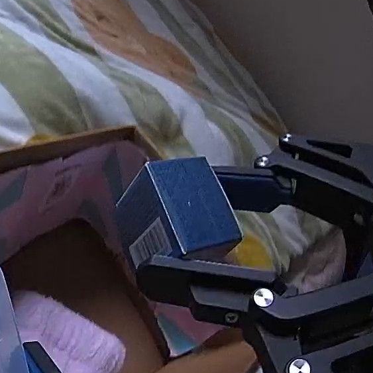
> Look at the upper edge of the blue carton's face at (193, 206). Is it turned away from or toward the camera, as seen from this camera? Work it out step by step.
Normal (right, down, forward): x=0.52, y=-0.52, z=-0.68
Result: away from the camera
